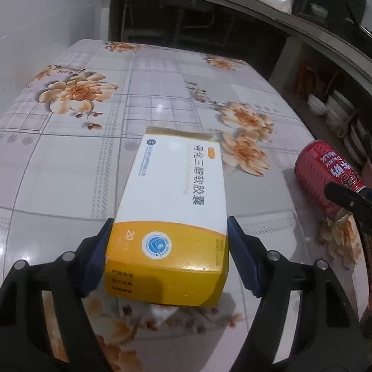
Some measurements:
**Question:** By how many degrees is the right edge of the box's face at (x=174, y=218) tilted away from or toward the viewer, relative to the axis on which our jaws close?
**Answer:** Away by 6°.

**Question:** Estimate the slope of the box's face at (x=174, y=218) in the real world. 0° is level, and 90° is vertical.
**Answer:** 6°.

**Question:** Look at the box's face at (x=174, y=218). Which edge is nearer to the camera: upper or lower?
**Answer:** Lower.

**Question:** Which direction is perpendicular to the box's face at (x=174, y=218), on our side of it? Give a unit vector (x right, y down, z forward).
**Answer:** [0.18, -0.60, -0.78]

